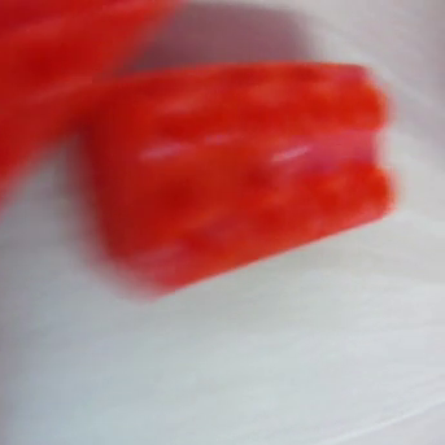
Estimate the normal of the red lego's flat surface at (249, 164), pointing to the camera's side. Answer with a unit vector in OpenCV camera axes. [0.61, 0.13, -0.78]
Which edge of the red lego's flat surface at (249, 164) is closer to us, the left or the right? Left.
